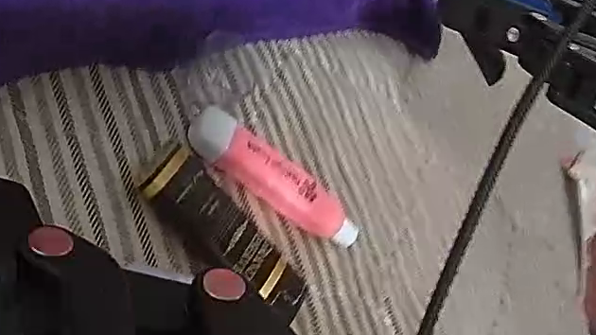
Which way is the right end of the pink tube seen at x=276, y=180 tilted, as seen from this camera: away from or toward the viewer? away
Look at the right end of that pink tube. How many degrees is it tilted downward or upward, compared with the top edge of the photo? 38 degrees down
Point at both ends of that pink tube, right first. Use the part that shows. x=354, y=242 and x=194, y=119
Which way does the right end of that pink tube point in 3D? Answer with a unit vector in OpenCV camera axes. x=0.72, y=0.53, z=0.45
